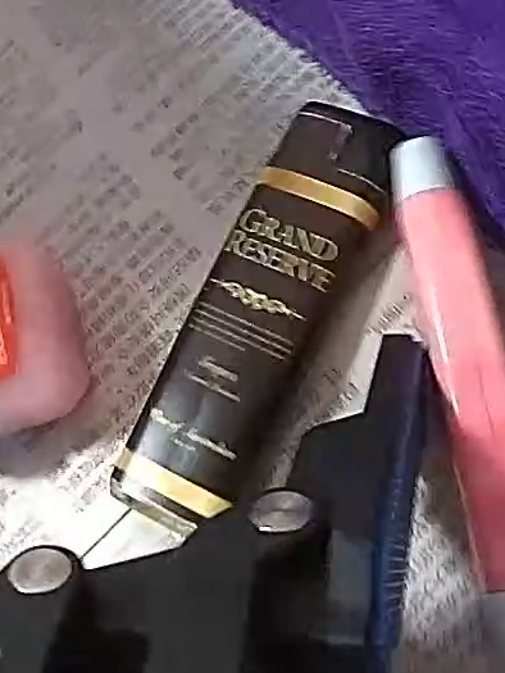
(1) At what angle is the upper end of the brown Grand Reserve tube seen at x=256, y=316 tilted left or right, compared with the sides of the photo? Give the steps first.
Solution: Ends: upper x=368, y=113; lower x=152, y=521
Result: 28° right
